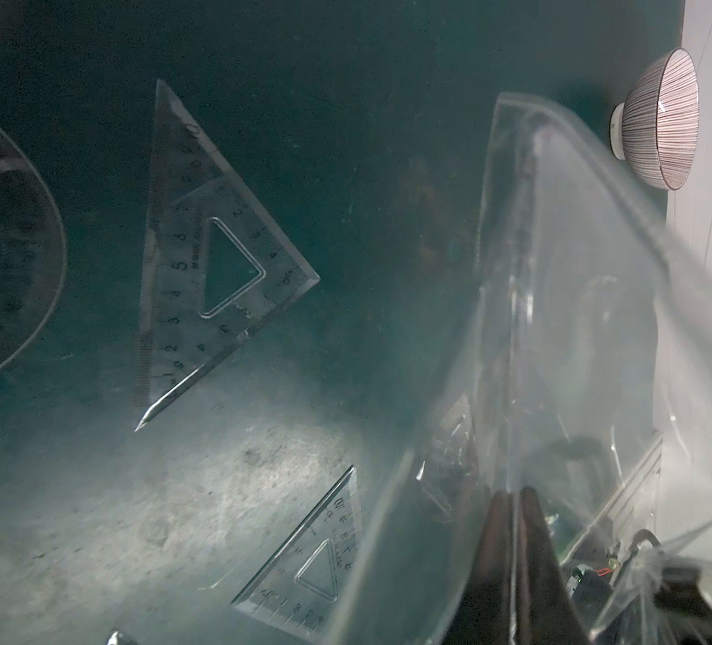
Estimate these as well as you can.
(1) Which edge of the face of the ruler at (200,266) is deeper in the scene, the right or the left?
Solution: right
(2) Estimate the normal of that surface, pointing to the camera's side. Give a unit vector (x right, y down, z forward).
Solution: [0.43, 0.17, -0.89]
